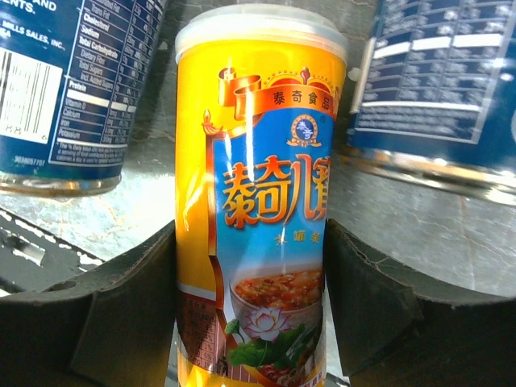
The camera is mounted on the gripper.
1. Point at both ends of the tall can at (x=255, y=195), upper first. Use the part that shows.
(x=256, y=4) and (x=254, y=386)
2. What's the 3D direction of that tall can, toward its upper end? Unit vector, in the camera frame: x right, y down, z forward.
x=0.00, y=-1.00, z=-0.08
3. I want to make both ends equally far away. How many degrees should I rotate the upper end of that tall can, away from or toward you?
turn it away from me by 6 degrees
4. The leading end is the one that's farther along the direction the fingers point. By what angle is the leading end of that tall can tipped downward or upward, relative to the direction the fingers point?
up by 44 degrees
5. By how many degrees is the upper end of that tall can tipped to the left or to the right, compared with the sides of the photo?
0 degrees
